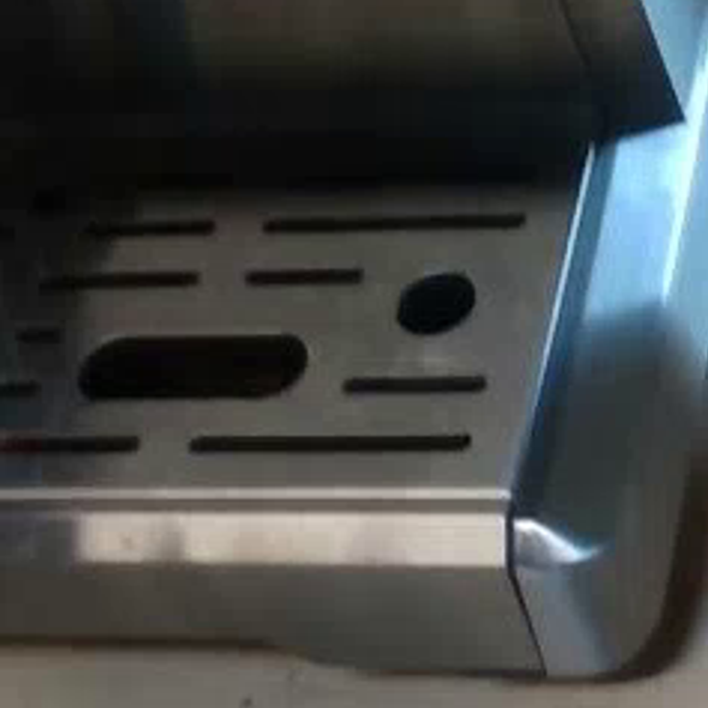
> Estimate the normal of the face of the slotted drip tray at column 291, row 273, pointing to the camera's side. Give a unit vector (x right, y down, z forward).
x=-0.39, y=-0.58, z=-0.72
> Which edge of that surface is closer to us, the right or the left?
Right.
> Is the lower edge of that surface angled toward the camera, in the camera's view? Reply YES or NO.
YES
